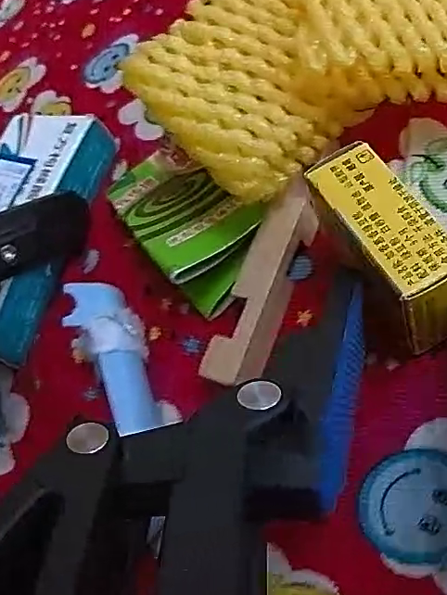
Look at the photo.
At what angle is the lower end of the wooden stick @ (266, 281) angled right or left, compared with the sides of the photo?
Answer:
left by 18 deg
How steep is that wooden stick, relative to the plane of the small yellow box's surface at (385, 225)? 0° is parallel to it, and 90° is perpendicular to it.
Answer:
5 deg
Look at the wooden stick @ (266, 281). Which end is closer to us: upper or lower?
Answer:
lower
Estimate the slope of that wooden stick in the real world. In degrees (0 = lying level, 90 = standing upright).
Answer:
1 deg
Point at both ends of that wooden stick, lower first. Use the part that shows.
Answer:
(234, 389) and (302, 173)
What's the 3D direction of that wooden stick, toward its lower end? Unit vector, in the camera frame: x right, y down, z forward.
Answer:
[-0.33, 0.91, -0.26]
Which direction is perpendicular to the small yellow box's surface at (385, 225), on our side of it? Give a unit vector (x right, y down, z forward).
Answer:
[-0.37, -0.46, -0.81]
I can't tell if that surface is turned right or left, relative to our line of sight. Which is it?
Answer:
left
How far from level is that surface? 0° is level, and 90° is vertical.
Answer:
7 deg
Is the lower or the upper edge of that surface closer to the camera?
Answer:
lower
